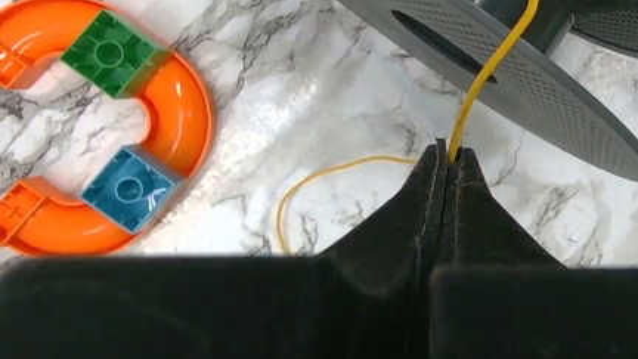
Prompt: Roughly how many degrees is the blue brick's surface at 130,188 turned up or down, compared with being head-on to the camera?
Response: Down by 6 deg

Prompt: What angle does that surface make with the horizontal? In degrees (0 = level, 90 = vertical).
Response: 6 deg

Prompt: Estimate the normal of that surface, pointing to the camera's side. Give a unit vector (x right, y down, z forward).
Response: (0.01, 0.10, -1.00)

